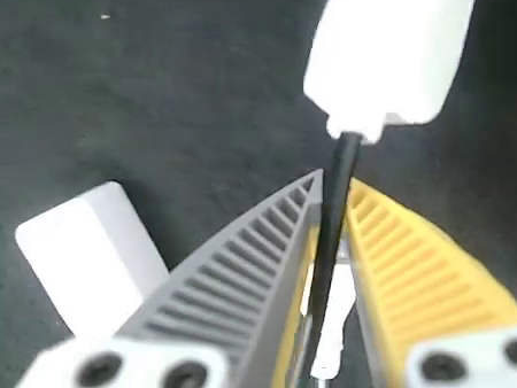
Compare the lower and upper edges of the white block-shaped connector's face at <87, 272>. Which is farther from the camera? Lower.
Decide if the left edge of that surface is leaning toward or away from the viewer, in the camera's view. Away.
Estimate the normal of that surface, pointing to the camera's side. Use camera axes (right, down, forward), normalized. [-0.32, 0.37, -0.87]
